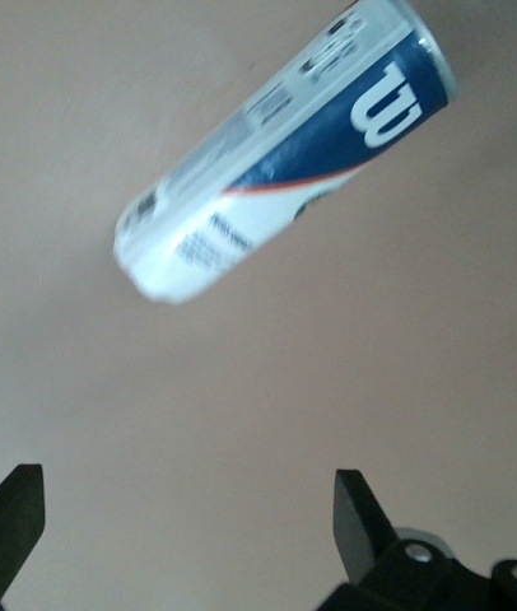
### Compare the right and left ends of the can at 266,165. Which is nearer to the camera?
right

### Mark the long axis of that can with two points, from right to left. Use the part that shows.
426,27 and 132,281

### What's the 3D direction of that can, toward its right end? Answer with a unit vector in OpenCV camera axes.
x=0.76, y=-0.55, z=-0.35

